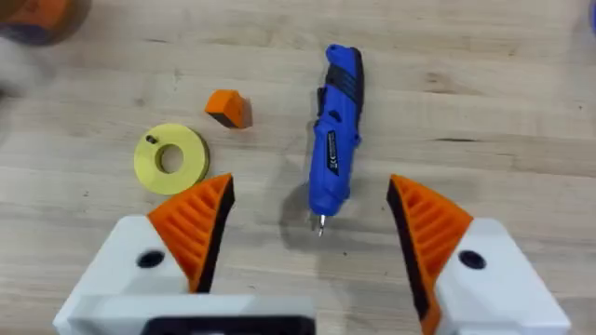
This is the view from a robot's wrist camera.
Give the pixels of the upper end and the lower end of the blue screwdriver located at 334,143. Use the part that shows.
349,46 and 320,235
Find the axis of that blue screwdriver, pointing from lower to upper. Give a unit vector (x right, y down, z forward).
(0.16, -0.98, 0.10)
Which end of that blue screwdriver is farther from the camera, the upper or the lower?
Upper.
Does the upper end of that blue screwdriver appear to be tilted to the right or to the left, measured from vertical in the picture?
Right.
